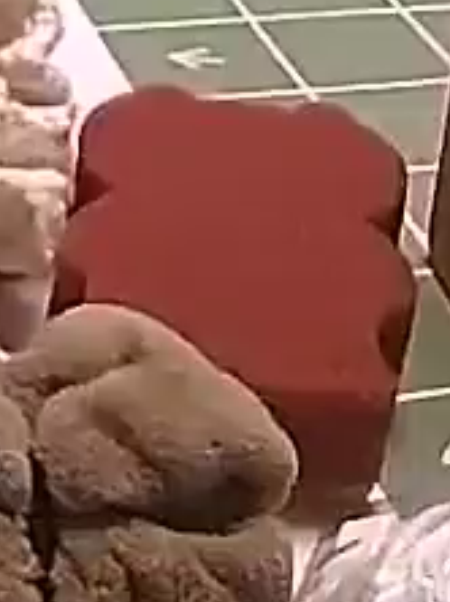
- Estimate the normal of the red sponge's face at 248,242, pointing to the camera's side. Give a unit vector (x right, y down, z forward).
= x=0.13, y=-0.82, z=-0.55
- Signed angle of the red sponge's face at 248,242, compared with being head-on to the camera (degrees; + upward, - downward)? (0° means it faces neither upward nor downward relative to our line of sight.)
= 58
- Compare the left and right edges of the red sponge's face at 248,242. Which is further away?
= The right edge
